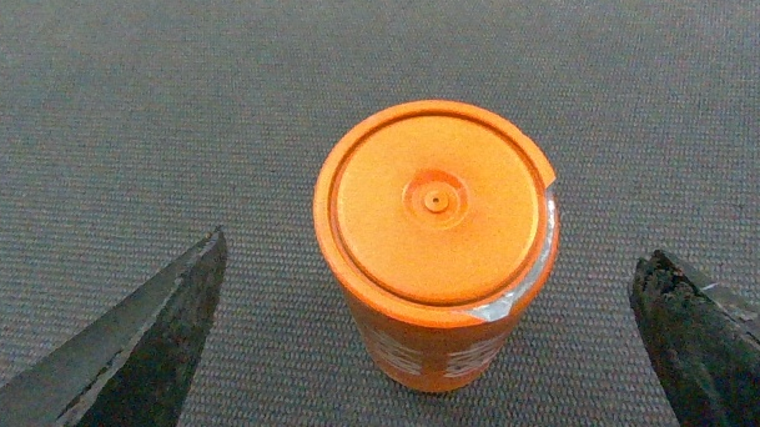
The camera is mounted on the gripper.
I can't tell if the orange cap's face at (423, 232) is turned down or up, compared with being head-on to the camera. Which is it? up
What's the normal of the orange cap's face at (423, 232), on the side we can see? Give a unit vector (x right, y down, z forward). [-0.03, -0.42, -0.91]
